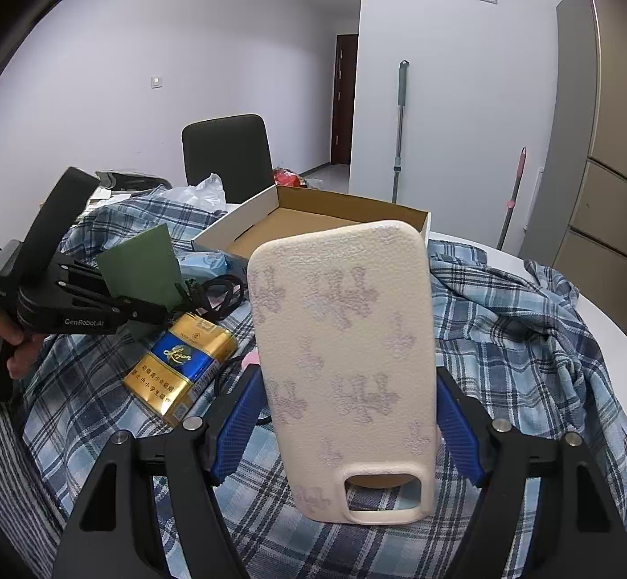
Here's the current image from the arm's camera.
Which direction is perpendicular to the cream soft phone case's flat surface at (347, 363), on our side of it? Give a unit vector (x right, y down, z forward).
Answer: x=-0.28, y=0.00, z=-0.96
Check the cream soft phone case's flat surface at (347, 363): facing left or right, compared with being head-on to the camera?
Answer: left
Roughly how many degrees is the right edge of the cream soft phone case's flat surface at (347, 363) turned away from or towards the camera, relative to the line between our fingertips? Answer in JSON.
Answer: {"direction": "towards", "degrees": 10}
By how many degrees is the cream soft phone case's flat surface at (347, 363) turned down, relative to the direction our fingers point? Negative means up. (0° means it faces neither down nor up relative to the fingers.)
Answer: -13
